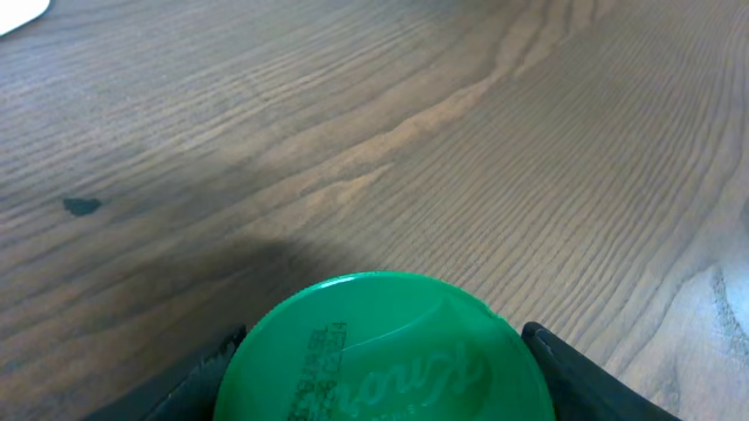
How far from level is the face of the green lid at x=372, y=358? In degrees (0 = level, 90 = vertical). 11 degrees
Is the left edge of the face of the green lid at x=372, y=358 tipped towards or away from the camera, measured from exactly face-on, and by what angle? 0 degrees
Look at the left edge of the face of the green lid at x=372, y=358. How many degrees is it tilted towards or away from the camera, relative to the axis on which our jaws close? 0 degrees
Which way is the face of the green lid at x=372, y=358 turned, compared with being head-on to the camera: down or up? up
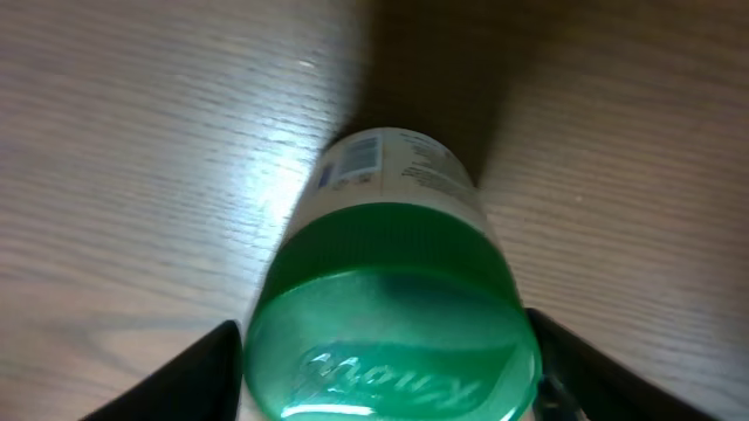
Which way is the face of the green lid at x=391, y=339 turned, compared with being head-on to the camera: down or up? down
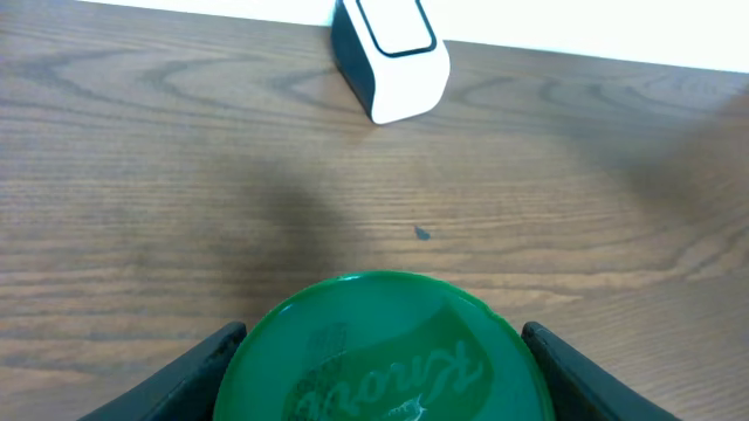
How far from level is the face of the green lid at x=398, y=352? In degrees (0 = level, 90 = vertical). 19 degrees
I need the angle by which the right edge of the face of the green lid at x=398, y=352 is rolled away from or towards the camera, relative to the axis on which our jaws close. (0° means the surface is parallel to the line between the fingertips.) 1 degree towards
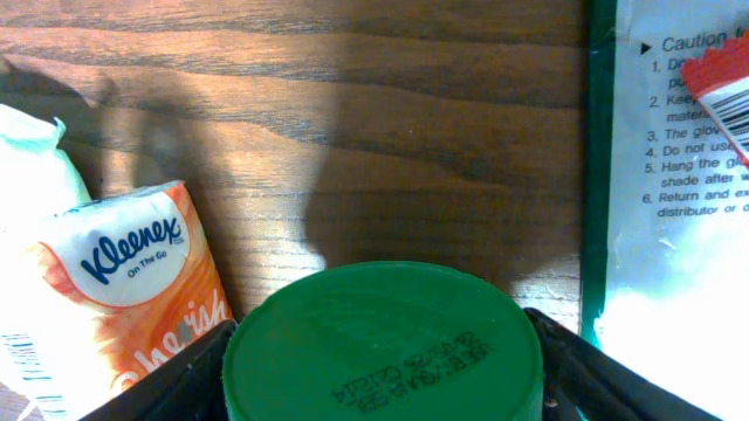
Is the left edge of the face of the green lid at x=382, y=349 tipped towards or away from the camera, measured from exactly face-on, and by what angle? 3 degrees away
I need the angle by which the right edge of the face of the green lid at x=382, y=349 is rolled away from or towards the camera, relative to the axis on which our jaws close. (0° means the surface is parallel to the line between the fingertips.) 3 degrees towards
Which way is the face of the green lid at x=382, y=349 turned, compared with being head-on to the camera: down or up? up
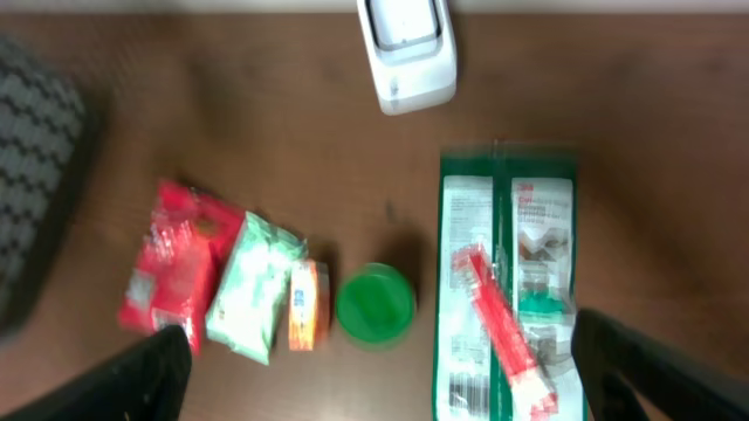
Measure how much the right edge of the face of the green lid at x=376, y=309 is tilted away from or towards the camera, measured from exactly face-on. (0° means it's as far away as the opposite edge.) 1 degree towards
